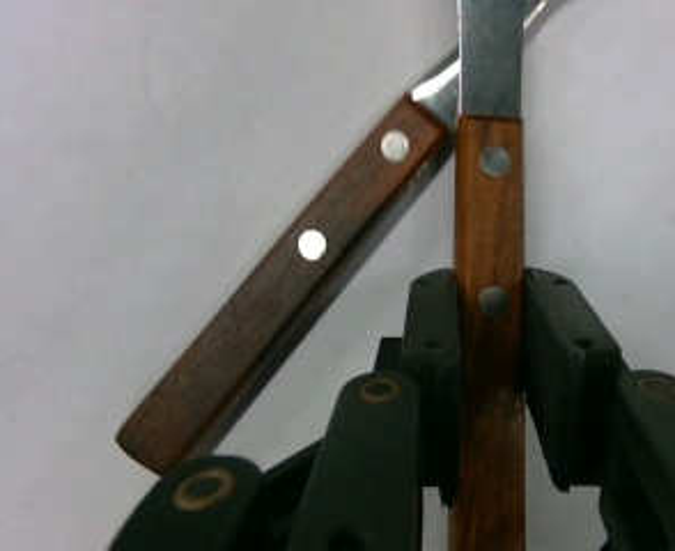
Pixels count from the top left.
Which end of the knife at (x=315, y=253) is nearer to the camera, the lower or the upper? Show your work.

Ends: upper (x=468, y=65); lower (x=145, y=466)
Axis, lower to upper (right, down, forward): (0.61, -0.77, -0.18)
Result: the upper end

